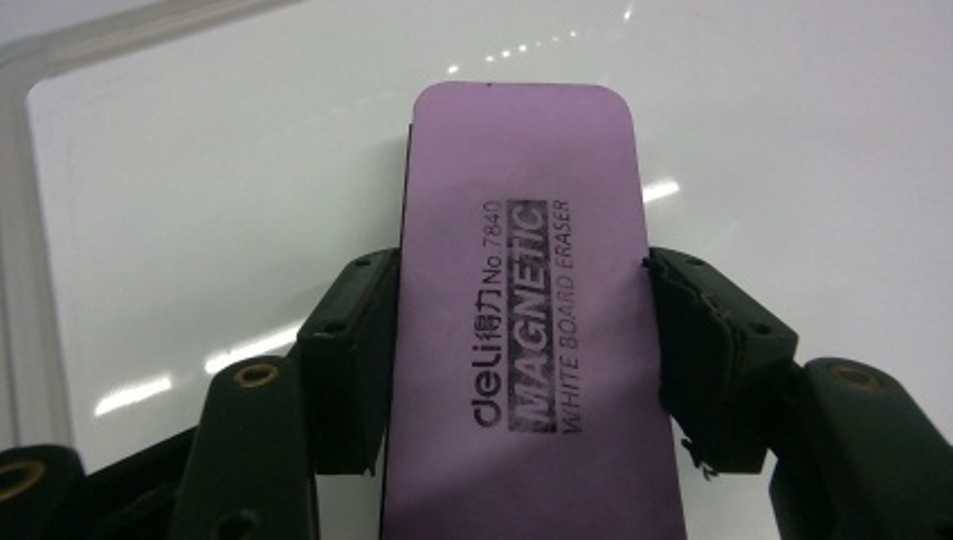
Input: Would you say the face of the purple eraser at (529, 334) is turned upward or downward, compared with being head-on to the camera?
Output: Up
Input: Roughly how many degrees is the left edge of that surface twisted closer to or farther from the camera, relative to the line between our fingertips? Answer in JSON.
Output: {"direction": "closer", "degrees": 2}
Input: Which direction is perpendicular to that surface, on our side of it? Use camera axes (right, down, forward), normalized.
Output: x=0.03, y=-0.37, z=-0.93
